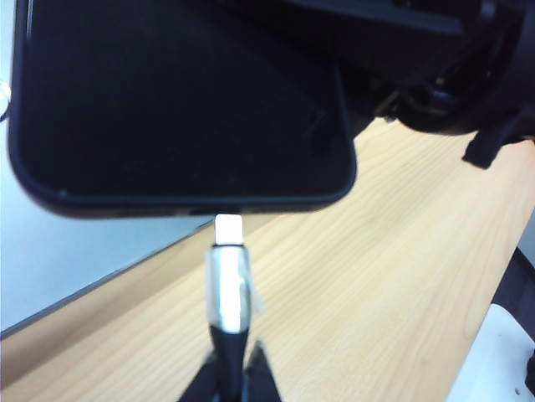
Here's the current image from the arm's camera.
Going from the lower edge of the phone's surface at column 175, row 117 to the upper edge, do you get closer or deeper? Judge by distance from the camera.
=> deeper
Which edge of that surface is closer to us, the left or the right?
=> left
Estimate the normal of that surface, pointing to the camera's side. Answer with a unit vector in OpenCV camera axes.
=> x=0.35, y=-0.33, z=-0.88
